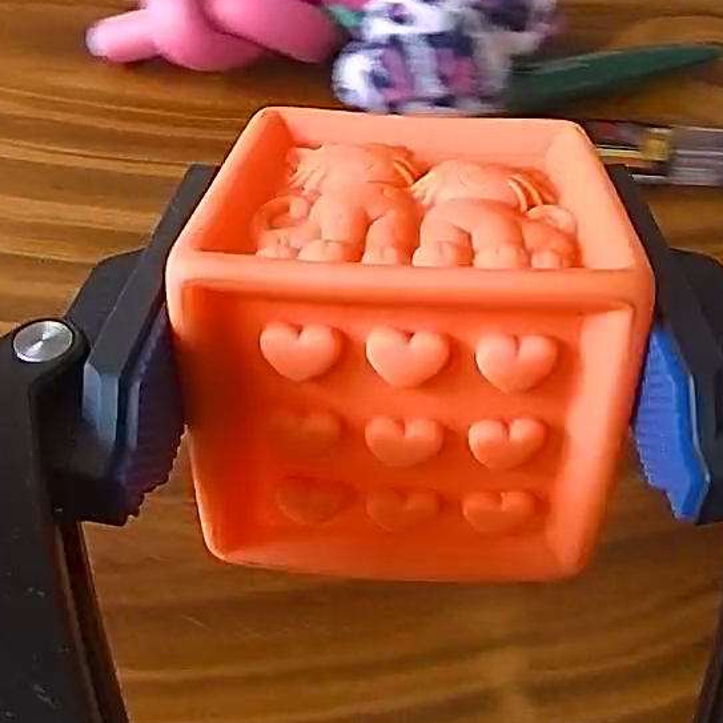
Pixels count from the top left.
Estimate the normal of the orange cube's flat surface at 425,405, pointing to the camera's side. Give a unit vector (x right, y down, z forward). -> x=-0.04, y=0.56, z=-0.82
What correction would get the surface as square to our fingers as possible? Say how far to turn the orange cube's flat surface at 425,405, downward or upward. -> turn it 8 deg down
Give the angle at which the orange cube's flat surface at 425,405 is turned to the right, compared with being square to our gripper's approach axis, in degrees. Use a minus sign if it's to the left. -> 0
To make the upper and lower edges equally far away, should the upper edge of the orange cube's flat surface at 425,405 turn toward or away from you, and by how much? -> turn it 37 deg away from me
